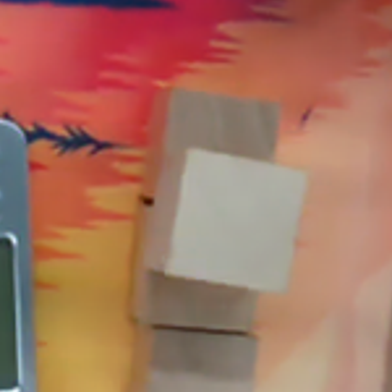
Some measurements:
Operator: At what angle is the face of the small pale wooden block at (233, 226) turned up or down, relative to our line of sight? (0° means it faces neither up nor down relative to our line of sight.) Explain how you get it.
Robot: Normal (right, down, forward): (0.22, 0.02, -0.98)
Result: 3 deg down
